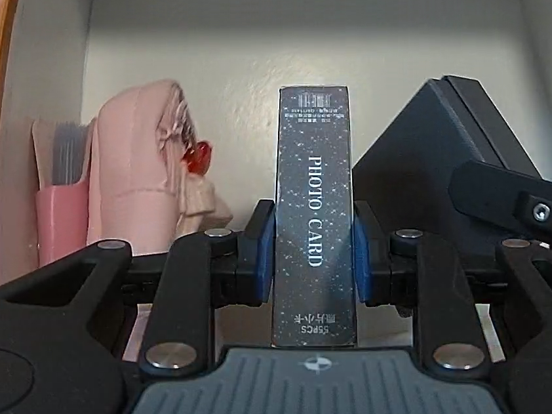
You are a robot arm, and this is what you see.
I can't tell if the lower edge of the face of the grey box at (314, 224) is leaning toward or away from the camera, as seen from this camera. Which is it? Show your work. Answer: Normal (right, down, forward): (-0.07, -0.30, -0.95)
Result: Toward
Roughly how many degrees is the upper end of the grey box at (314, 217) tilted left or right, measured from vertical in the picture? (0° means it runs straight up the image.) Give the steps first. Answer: Ends: upper (312, 86); lower (317, 347)
Result: 1° left
